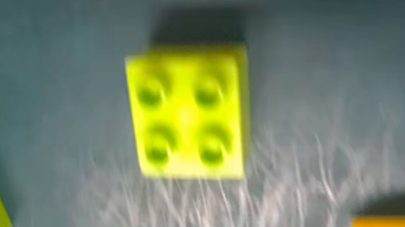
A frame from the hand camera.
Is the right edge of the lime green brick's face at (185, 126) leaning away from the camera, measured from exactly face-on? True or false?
False
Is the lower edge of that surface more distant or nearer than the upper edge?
More distant
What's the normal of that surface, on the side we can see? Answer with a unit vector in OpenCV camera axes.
x=-0.18, y=0.24, z=-0.95
